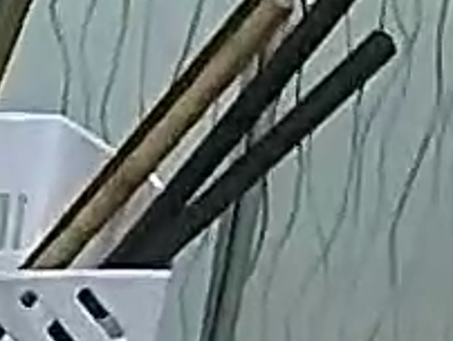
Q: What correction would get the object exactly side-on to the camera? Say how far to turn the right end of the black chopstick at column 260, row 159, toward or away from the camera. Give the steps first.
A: Ends: right column 394, row 41; left column 123, row 277
Axis, left to right (right, down, forward): x=0.74, y=-0.64, z=-0.23
Result: Turn it away from the camera by 12°.
